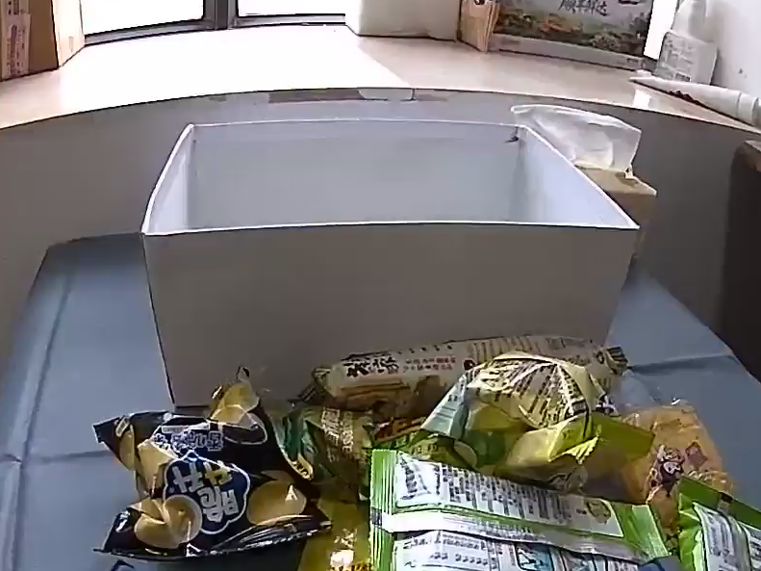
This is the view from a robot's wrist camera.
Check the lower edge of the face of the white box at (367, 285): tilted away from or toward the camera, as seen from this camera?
away
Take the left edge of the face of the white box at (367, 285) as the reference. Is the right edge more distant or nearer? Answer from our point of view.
more distant
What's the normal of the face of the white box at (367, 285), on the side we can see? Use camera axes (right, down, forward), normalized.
x=0.16, y=0.54, z=-0.83
